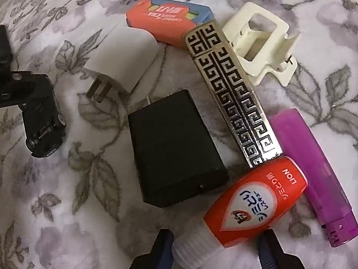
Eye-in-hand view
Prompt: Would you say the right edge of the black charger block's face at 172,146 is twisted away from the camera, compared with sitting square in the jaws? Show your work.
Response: Normal (right, down, forward): x=-0.27, y=-0.43, z=-0.86
Line between the fingertips: x=0.99, y=-0.01, z=-0.14
Result: no

